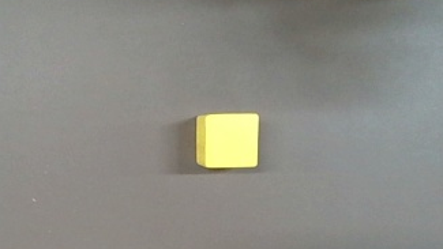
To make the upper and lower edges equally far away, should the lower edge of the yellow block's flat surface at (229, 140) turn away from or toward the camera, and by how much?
turn it 1° toward the camera

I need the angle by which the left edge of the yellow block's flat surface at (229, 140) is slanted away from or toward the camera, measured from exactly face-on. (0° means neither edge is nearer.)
15° toward

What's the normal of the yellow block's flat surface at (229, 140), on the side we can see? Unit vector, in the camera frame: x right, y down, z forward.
[0.24, 0.00, -0.97]

